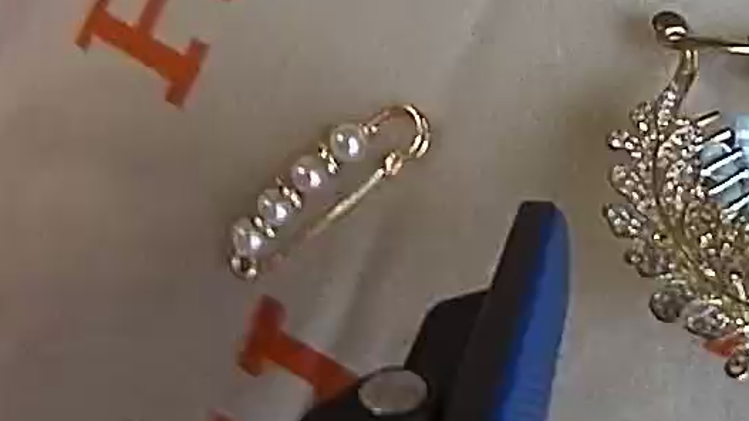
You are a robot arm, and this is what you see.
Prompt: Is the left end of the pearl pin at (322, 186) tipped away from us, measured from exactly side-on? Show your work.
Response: Ends: left (225, 263); right (421, 110)
Axis, right to left (right, down, forward): x=-0.78, y=0.60, z=0.17
Result: Yes

